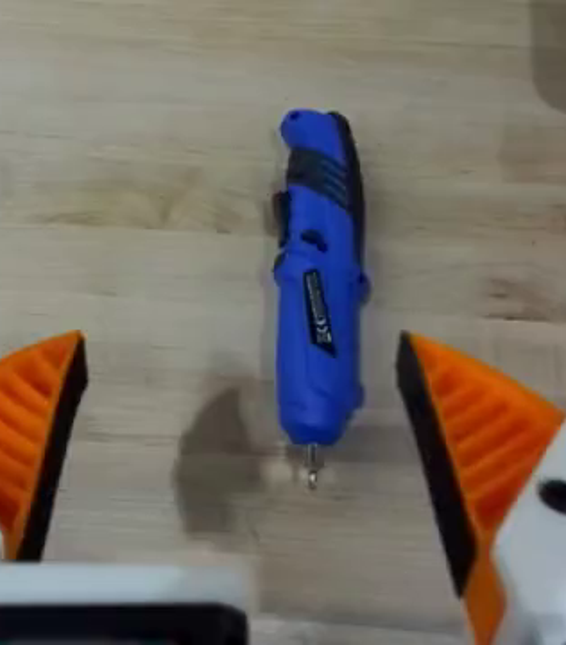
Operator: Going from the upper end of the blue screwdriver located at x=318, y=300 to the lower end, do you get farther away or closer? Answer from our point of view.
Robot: closer
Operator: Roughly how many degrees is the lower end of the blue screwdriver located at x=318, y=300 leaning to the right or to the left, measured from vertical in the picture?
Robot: 1° left
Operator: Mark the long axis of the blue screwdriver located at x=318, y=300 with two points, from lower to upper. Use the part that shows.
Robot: x=316, y=488 and x=320, y=109
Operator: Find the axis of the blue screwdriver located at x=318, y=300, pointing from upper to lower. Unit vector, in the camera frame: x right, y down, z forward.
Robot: [-0.03, 0.97, -0.25]
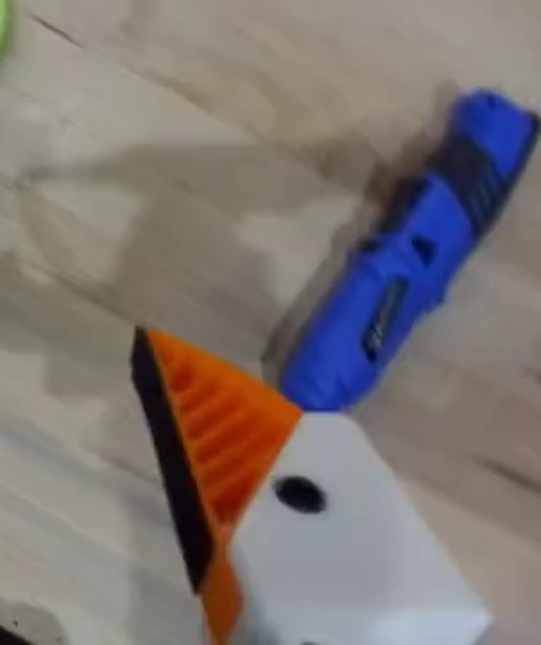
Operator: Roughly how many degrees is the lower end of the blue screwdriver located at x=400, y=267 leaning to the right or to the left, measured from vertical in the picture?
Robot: 37° left
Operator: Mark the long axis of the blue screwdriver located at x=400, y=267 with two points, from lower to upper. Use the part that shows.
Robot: x=298, y=405 and x=523, y=102
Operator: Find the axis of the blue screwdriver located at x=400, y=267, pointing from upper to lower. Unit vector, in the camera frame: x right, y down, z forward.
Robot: [-0.55, 0.84, -0.02]
